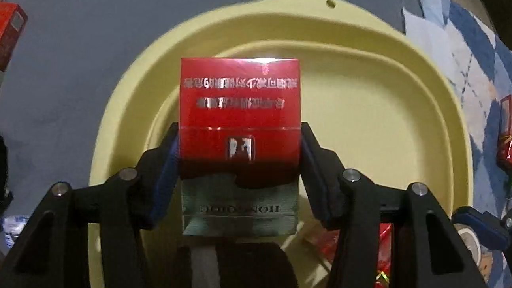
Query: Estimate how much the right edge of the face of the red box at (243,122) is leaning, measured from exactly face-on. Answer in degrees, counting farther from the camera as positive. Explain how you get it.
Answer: Normal (right, down, forward): x=0.08, y=0.08, z=-0.99
Result: 2
